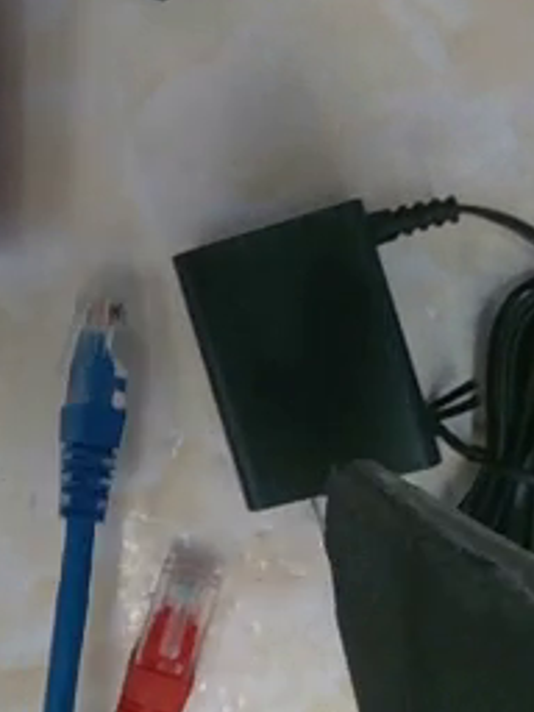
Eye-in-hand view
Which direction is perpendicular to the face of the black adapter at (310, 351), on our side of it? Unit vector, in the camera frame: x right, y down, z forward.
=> (-0.03, 0.14, -0.99)
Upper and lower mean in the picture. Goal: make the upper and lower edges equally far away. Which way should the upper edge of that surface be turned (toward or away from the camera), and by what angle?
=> turn it 8 deg away from the camera
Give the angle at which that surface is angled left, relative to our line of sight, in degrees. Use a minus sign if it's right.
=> 0
